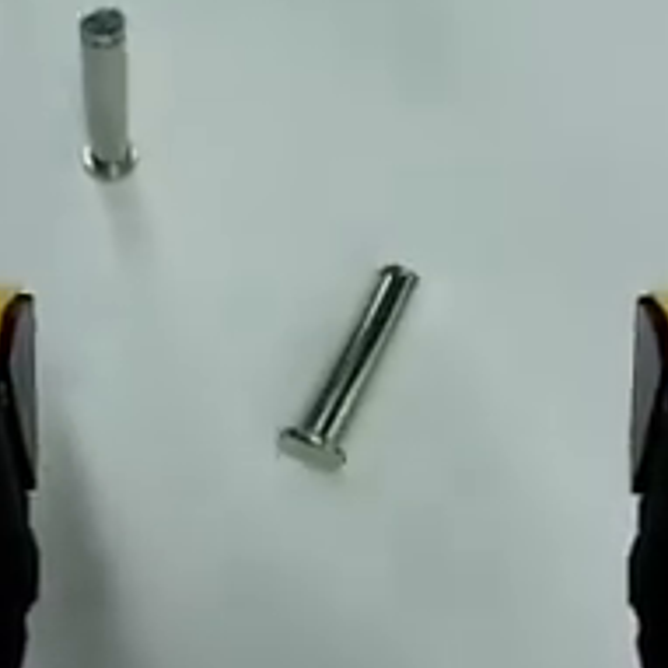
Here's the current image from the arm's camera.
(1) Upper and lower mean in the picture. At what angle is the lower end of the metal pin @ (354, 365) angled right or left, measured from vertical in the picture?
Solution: 27° left
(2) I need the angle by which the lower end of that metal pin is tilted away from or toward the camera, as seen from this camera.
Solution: 20° toward
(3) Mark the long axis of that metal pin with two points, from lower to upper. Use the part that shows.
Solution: (304, 461) and (403, 267)
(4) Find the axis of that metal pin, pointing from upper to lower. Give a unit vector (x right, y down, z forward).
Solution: x=-0.42, y=0.83, z=-0.36
